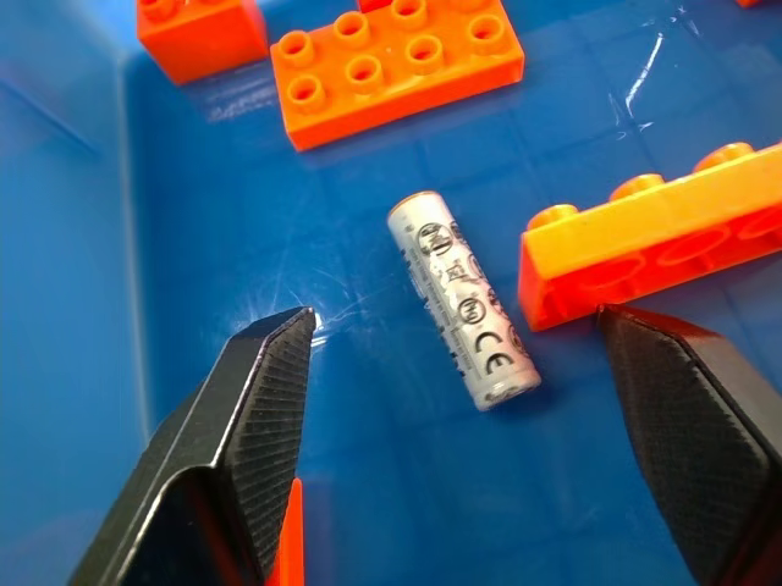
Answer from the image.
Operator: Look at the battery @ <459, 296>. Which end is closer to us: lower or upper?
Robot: Lower.
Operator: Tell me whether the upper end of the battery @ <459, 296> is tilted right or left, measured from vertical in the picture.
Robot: Left.
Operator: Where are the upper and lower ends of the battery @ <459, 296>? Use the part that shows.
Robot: <407, 198> and <512, 397>
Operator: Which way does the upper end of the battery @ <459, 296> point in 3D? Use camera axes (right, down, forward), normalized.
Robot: (-0.40, -0.85, 0.35)
